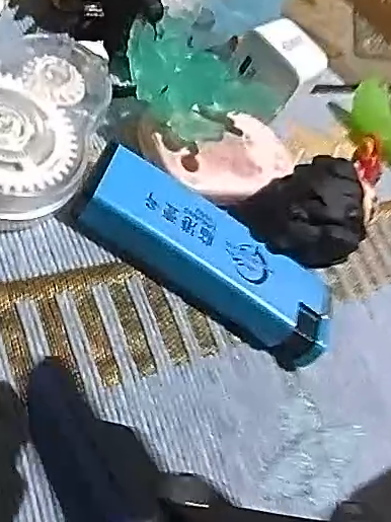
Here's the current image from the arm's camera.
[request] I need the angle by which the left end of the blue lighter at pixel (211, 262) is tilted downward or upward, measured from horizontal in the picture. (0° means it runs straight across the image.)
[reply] Upward by 34 deg.
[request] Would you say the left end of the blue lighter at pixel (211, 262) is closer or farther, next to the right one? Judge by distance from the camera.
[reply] Closer.
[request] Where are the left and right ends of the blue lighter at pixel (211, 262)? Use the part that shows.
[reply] (86, 182) and (330, 345)
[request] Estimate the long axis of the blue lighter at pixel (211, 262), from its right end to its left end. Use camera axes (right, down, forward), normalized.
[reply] (-0.82, -0.51, -0.24)
